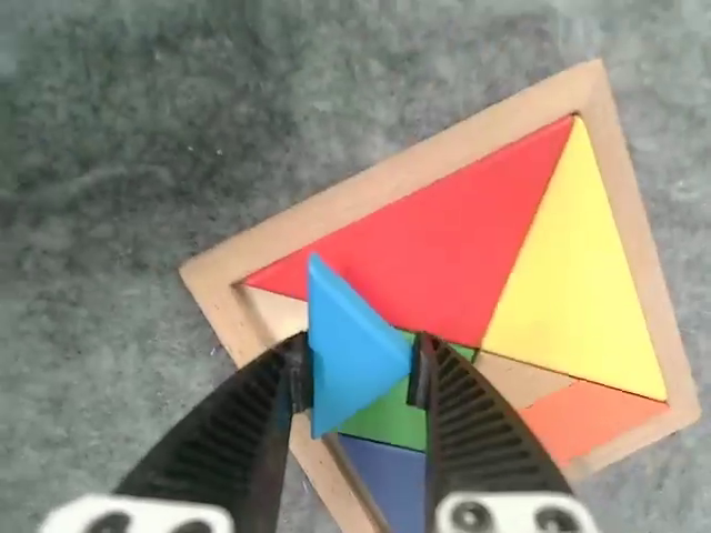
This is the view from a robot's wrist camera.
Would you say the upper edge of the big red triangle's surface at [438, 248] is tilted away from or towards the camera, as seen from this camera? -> towards
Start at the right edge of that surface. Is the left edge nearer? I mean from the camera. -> yes
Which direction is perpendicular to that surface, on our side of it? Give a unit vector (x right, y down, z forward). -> [0.20, 0.23, -0.95]
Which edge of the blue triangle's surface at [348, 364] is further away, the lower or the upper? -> lower
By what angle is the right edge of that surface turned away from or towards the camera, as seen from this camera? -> towards by 5°
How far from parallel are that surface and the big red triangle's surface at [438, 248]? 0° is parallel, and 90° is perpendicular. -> 16°
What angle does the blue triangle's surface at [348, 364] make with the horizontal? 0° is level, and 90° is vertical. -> 14°
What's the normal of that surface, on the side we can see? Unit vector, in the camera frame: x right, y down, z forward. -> [-0.06, 0.34, -0.94]
